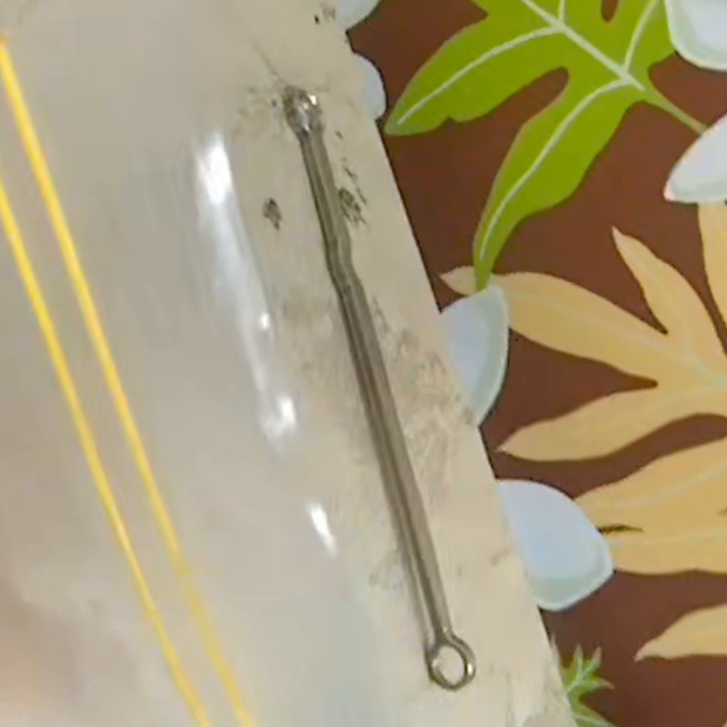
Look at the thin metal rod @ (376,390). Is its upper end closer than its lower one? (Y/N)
N

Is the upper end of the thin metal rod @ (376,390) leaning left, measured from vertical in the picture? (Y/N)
Y

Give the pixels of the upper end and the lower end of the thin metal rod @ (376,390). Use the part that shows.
(296,87) and (454,689)

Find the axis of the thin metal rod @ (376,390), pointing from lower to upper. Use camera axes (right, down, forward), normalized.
x=-0.27, y=-0.95, z=0.17

